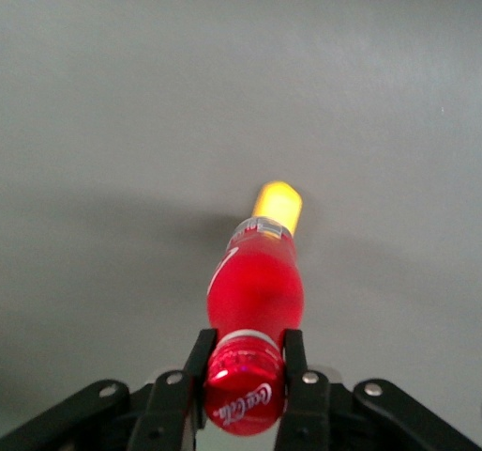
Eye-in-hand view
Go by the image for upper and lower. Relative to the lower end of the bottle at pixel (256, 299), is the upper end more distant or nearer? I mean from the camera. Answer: More distant
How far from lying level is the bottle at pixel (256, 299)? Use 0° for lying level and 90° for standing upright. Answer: 86°
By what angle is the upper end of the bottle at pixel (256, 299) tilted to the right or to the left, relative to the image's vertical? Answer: Right by 10°
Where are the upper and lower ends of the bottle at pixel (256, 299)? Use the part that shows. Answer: (277, 181) and (231, 434)
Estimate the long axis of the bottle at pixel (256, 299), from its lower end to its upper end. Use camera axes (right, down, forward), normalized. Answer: (0.13, -0.30, 0.95)
